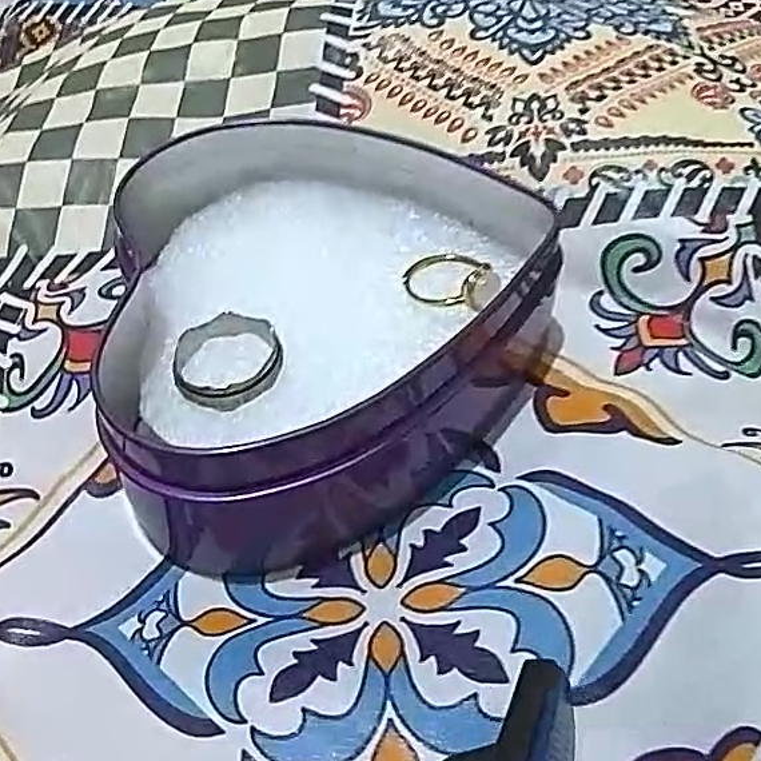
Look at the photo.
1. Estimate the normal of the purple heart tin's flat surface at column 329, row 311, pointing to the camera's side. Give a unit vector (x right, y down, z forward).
[-0.08, -0.69, -0.72]
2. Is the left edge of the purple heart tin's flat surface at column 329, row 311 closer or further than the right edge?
further
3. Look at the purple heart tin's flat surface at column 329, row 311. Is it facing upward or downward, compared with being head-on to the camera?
up
